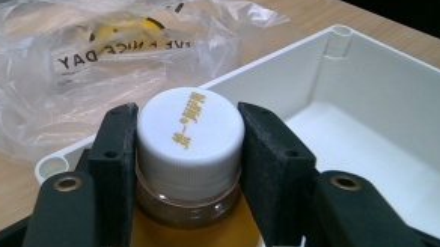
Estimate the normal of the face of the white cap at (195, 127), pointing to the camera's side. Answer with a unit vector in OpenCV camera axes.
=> [0.13, -0.75, -0.65]
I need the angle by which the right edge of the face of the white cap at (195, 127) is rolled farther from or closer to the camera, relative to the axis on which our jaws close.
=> 0°.
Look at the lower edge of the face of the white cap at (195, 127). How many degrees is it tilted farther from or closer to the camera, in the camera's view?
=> 48° closer to the camera.
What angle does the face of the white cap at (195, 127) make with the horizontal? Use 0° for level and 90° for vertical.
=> 4°.
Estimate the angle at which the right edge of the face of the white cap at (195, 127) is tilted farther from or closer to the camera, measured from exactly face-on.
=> 7° farther from the camera.
